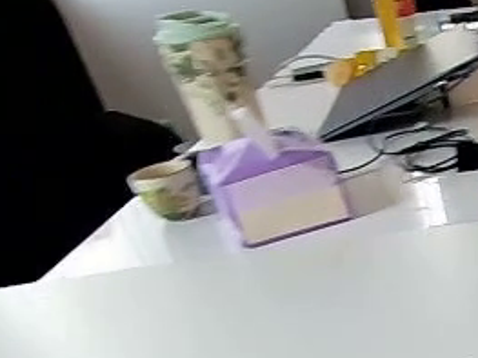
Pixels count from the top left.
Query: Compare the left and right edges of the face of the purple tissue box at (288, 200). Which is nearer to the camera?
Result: Left.
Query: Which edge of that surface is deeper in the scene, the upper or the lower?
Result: Lower.
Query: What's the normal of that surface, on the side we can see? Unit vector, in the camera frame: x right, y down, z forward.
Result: x=0.08, y=0.14, z=-0.99
